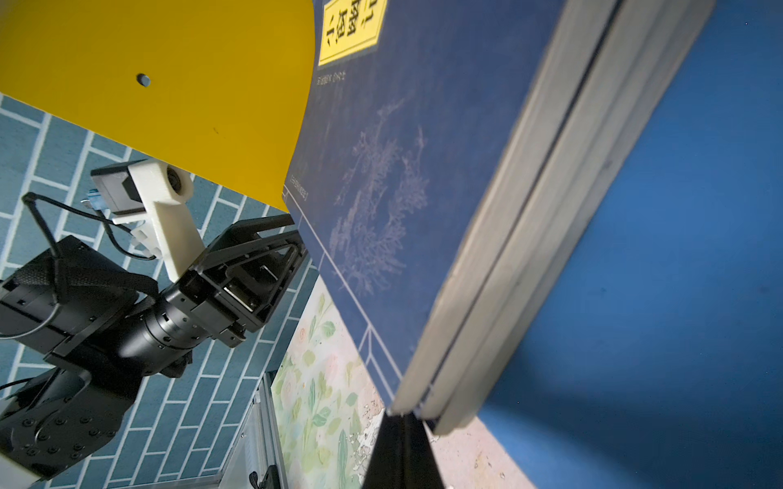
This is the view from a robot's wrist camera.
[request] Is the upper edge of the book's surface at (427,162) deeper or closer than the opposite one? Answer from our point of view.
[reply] Deeper.
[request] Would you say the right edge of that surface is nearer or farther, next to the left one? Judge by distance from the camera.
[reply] Nearer.
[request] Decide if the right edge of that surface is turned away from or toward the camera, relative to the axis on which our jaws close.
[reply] Toward.
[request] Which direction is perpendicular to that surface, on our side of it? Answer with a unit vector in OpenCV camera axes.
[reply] x=-0.81, y=-0.18, z=-0.56
